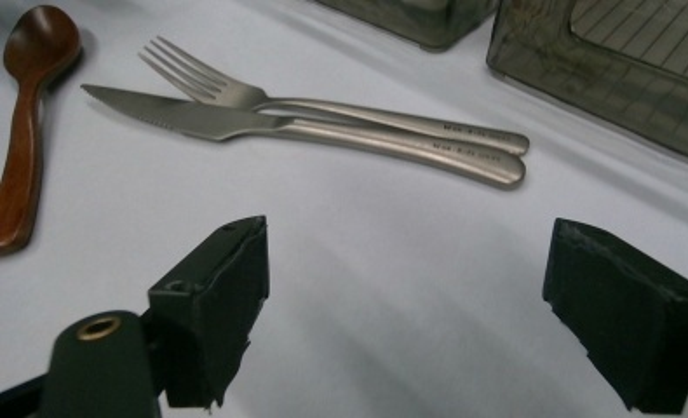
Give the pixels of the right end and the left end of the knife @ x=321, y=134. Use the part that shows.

x=525, y=164 and x=82, y=100

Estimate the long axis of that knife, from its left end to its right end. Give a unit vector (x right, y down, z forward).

(0.95, 0.18, -0.26)

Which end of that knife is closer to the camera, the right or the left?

Right.

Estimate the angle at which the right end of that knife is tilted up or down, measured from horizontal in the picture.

Down by 8°.

